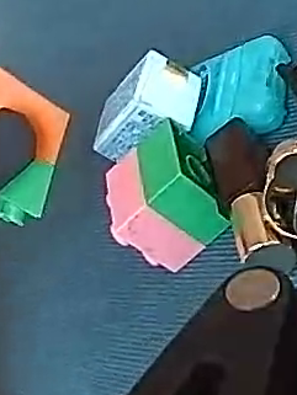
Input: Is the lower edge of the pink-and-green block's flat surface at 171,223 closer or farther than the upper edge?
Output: Farther
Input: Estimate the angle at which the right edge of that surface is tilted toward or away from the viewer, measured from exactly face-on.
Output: 3 deg away
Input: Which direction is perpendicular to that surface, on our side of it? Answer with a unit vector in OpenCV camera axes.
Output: (0.01, 0.64, -0.77)
